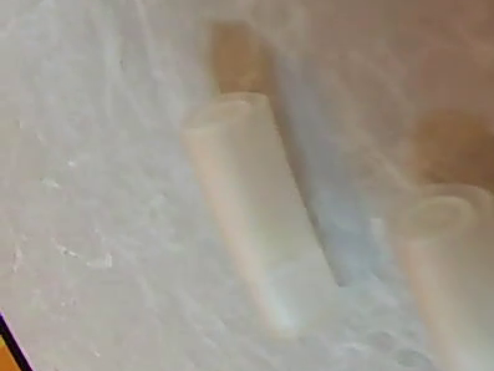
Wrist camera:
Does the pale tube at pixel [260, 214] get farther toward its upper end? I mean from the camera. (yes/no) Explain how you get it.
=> Ends: upper [219, 95]; lower [310, 329]
Axis, lower to upper (right, down, forward): (-0.32, -0.90, -0.30)
Result: no
